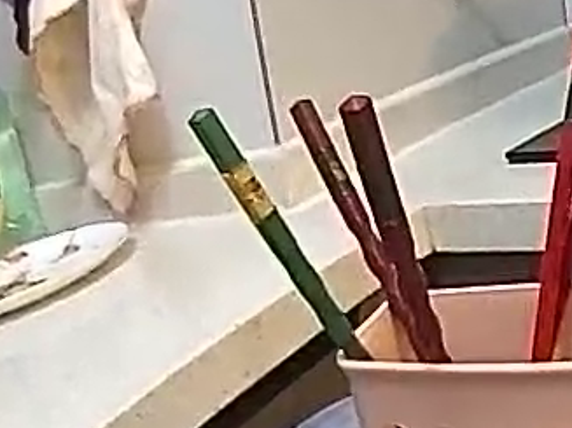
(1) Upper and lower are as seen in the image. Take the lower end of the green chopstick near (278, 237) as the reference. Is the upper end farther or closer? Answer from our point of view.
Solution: Closer
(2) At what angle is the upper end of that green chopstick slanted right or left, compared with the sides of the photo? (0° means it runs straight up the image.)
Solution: 33° left
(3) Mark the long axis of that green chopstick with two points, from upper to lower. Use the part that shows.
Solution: (198, 111) and (362, 361)
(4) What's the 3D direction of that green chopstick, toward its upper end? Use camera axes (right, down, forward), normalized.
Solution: x=-0.52, y=-0.78, z=-0.34
